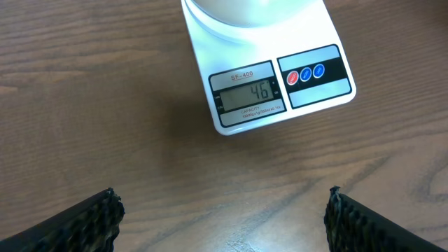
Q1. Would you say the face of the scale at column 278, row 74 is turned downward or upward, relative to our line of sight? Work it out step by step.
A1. Normal (right, down, forward): [0.03, -0.13, -0.99]
Result: up

